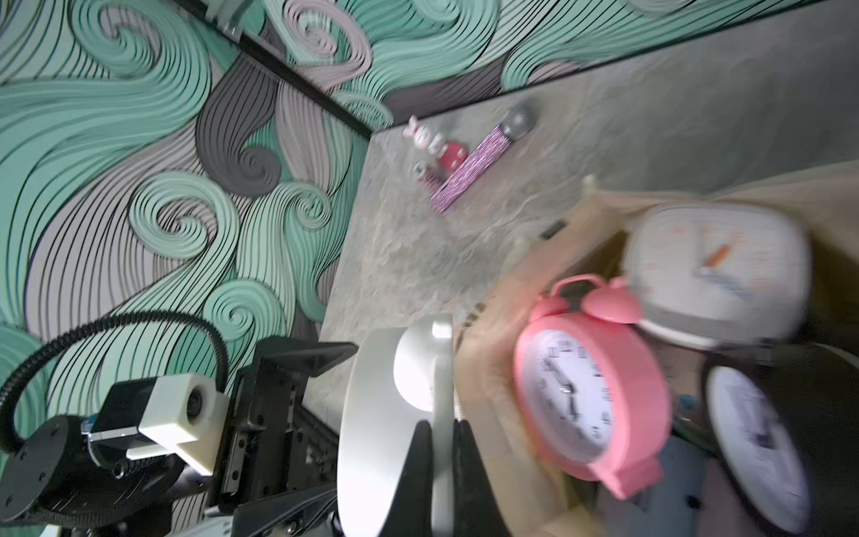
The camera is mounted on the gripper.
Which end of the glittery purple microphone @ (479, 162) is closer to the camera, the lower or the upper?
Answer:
The upper end
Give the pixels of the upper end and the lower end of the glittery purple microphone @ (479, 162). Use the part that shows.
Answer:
(529, 108) and (434, 209)
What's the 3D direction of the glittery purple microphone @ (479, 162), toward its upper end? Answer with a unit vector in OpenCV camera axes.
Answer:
(0.67, -0.59, -0.46)
